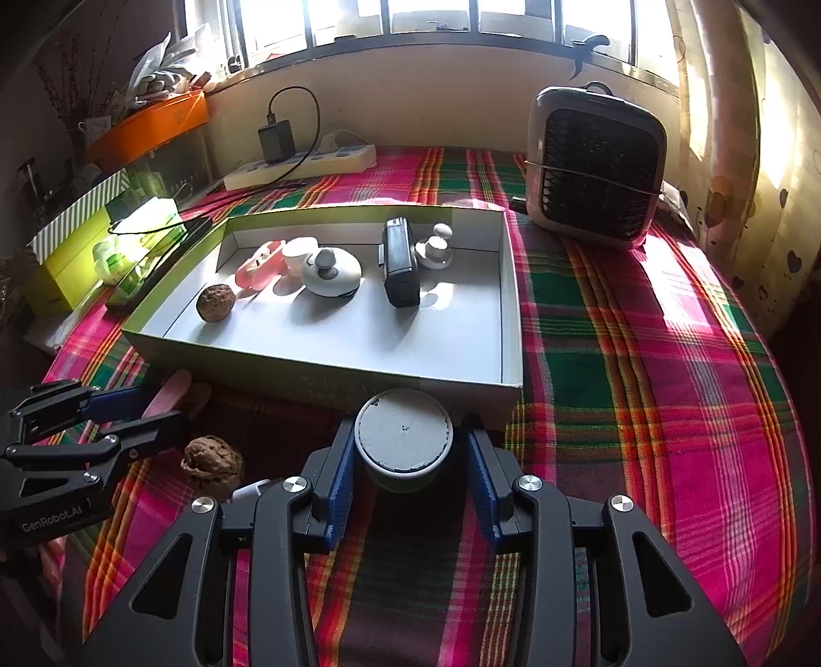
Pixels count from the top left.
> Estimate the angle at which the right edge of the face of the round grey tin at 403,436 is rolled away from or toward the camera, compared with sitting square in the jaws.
2° away
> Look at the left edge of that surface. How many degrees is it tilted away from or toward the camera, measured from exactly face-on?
1° toward
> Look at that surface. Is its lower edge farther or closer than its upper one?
closer
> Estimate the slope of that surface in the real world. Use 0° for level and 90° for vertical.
6°
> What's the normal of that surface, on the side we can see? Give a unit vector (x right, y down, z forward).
[0.04, -0.70, -0.71]
